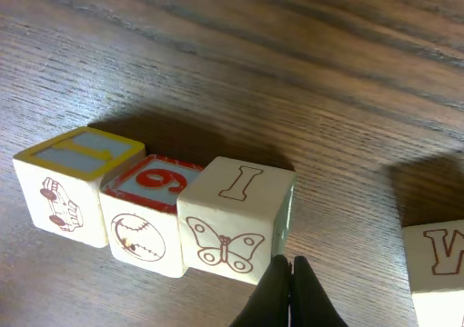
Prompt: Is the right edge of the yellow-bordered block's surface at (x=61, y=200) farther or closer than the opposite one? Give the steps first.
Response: Normal (right, down, forward): (-0.39, 0.41, -0.82)
Result: closer

